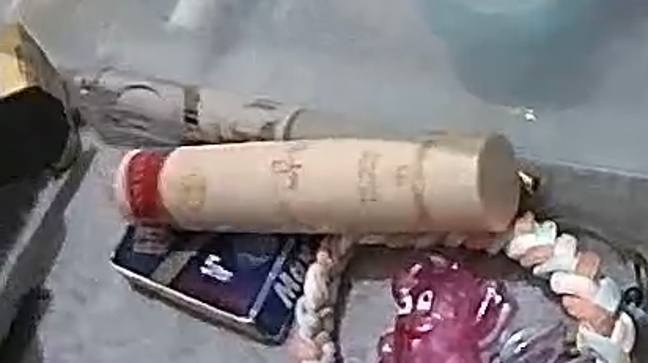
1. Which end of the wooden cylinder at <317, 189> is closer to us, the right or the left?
The right end
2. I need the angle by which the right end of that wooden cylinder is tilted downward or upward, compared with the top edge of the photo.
Upward by 1°
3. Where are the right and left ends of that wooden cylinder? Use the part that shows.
<520, 185> and <116, 189>
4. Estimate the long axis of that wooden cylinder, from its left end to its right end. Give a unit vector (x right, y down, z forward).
(0.81, -0.02, -0.59)
